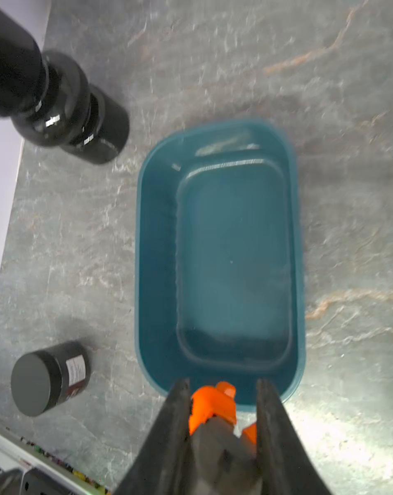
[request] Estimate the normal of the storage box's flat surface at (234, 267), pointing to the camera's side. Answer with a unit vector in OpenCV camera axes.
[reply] [-0.42, -0.07, -0.91]
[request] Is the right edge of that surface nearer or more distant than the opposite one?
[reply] nearer
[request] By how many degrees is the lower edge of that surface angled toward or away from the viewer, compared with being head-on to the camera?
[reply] 0°
